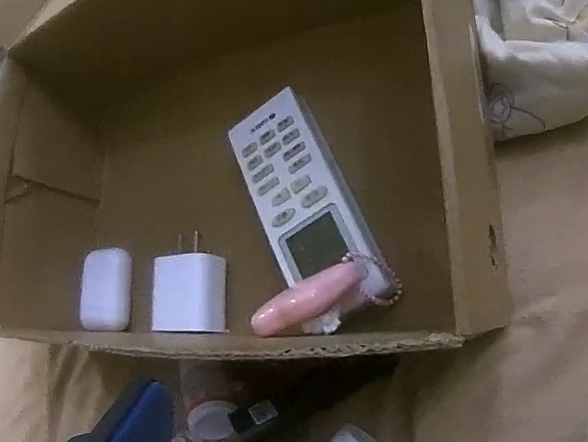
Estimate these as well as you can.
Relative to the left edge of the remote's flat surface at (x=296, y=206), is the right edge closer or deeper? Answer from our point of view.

closer

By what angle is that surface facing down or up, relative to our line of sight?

up by 14 deg

